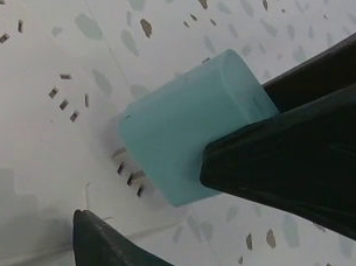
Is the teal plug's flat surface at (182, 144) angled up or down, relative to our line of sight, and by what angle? down by 29°
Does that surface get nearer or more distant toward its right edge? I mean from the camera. nearer
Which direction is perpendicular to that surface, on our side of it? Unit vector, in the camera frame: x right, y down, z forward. [-0.22, 0.45, -0.86]
